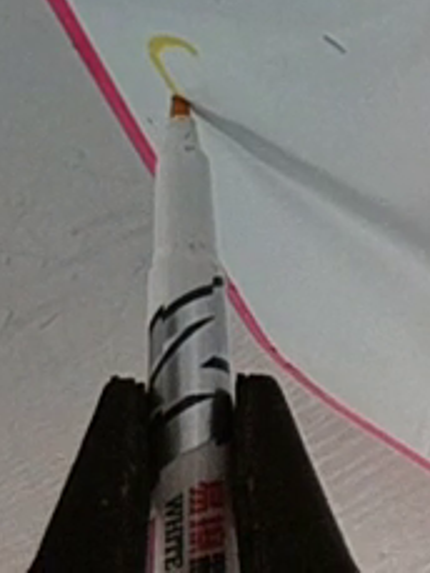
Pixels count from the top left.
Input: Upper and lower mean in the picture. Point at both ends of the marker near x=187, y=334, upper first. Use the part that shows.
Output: x=181, y=96 and x=193, y=572
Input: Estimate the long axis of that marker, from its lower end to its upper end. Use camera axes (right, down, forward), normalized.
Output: (-0.04, -0.71, 0.70)
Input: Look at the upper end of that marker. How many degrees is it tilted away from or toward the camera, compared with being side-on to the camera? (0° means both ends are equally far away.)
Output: 45° away.
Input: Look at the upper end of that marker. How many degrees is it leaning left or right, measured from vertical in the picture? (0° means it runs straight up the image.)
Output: 1° left.
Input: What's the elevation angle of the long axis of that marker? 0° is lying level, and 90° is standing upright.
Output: 24°.
